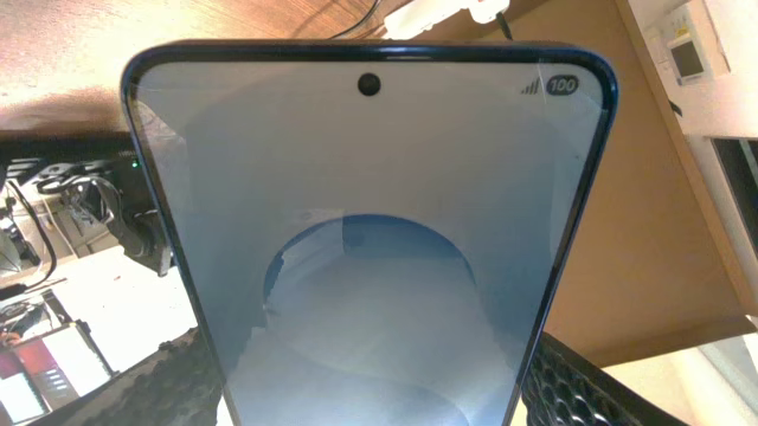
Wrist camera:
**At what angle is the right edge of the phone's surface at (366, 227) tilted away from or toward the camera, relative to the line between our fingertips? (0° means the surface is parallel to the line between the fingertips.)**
1 deg away

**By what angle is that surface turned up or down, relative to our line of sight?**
30 deg down

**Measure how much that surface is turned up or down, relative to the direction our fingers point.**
1 deg down

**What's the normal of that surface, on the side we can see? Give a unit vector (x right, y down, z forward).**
x=0.01, y=0.46, z=-0.89

